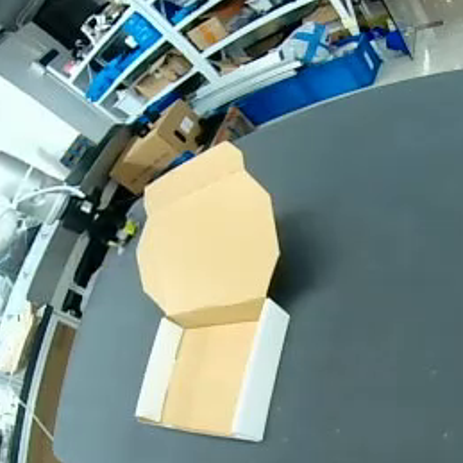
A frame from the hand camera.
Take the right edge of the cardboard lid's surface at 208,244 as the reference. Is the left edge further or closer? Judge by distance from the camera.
Further
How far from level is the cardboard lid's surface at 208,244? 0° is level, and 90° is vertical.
38°
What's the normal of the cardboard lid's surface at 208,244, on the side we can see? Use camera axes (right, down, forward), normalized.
x=-0.69, y=0.04, z=-0.72
